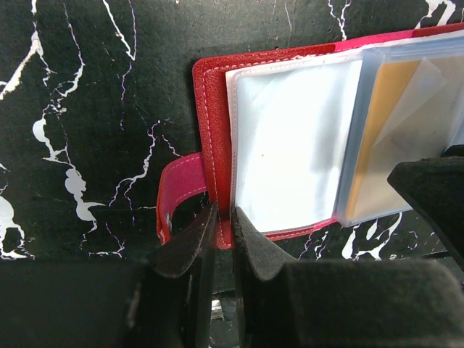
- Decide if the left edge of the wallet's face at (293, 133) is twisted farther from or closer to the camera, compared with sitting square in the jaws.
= Closer.
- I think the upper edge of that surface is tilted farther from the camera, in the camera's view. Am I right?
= No.
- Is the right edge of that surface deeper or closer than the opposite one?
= Deeper.
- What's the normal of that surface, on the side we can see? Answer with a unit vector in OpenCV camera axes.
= [0.24, 0.50, -0.83]
